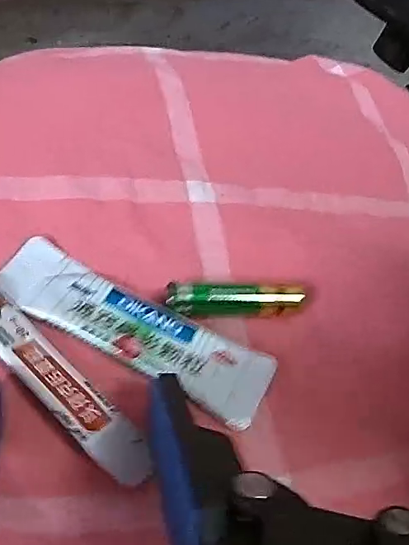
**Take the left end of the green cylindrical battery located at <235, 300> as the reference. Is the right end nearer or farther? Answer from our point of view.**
farther

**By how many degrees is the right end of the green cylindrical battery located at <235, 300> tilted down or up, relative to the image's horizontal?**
0 degrees

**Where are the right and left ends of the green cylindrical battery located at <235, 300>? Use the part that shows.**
<308, 300> and <162, 300>

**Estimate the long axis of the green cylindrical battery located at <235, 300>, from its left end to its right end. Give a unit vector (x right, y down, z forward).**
x=0.96, y=0.01, z=0.26

